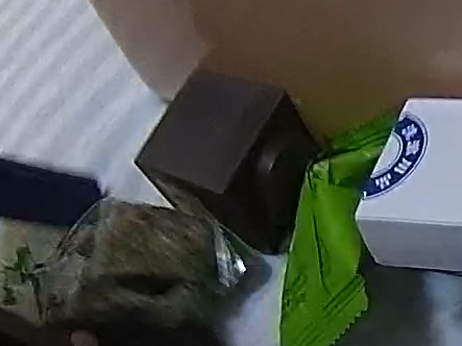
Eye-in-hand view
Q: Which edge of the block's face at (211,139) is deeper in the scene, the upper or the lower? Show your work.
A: Normal (right, down, forward): x=-0.48, y=-0.56, z=-0.67
Result: upper
